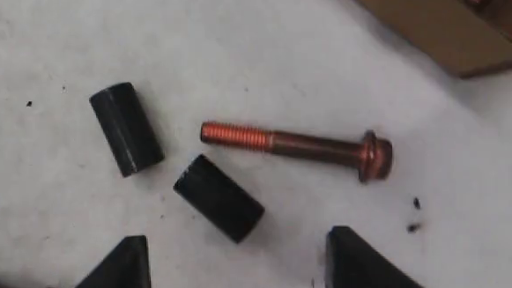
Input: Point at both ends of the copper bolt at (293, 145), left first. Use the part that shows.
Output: (200, 129) and (392, 161)
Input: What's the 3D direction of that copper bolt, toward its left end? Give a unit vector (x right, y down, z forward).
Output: (-0.99, -0.16, 0.00)
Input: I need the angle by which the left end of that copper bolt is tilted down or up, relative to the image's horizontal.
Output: 9° up
